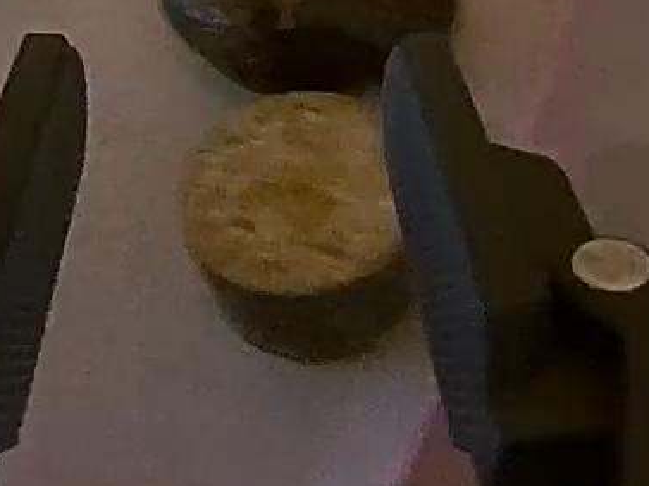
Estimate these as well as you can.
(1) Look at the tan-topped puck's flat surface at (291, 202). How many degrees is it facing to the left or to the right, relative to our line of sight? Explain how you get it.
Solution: Normal (right, down, forward): x=-0.16, y=-0.37, z=-0.91
Result: Left by 12°.
